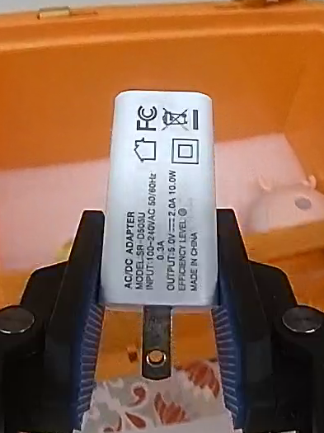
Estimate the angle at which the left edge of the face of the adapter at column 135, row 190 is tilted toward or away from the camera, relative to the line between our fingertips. 0 degrees
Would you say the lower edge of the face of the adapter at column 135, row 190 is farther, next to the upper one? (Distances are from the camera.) no
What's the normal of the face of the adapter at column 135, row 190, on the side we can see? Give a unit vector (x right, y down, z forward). (0.03, -0.29, -0.96)
